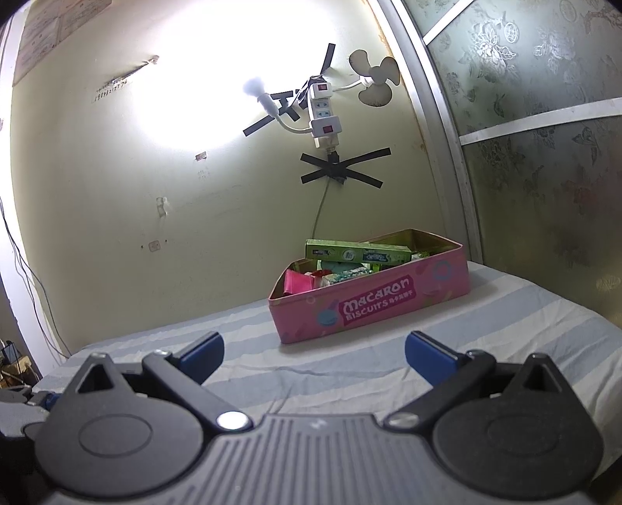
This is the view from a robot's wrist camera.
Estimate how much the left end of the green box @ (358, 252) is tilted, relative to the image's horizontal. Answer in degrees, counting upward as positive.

4

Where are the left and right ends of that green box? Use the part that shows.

(305, 249) and (411, 257)

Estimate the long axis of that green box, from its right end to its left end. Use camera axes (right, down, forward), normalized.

[-0.98, -0.06, 0.16]

